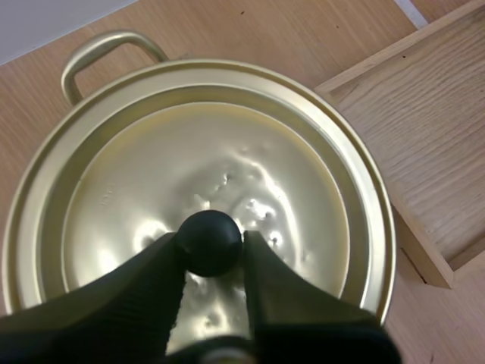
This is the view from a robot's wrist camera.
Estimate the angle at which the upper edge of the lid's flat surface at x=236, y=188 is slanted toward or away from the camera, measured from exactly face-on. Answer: 5° away from the camera
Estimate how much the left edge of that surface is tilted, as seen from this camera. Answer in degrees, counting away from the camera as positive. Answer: -1
